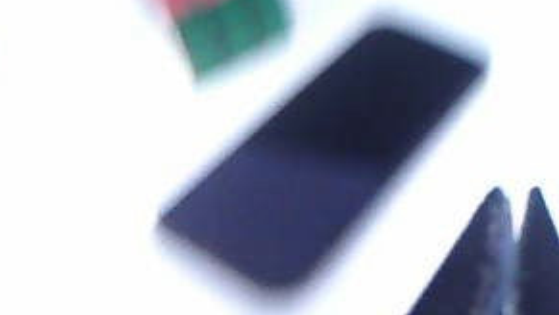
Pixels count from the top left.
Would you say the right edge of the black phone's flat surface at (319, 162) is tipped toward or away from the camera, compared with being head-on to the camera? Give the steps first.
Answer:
Normal (right, down, forward): (-0.21, -0.61, -0.77)
Result: Toward the camera.
